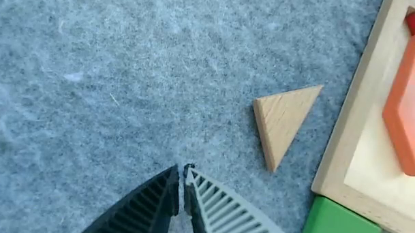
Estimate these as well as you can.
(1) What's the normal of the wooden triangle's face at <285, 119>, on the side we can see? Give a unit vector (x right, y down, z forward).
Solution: x=0.23, y=-0.12, z=-0.97
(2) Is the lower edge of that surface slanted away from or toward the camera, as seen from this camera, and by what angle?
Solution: 7 degrees toward
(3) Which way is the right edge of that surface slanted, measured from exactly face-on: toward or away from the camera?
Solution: away
